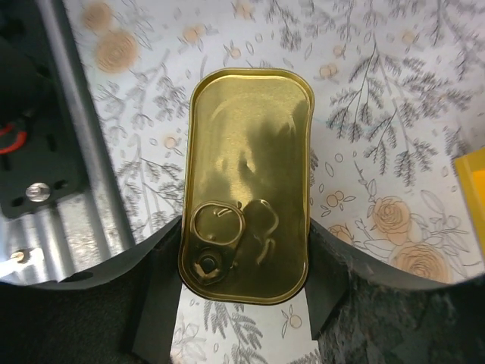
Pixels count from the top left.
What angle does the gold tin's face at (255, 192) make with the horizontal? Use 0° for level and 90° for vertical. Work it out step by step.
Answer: Normal (right, down, forward): (-0.07, -0.21, -0.98)
Up: (-0.10, -0.17, -0.98)
Result: 3°
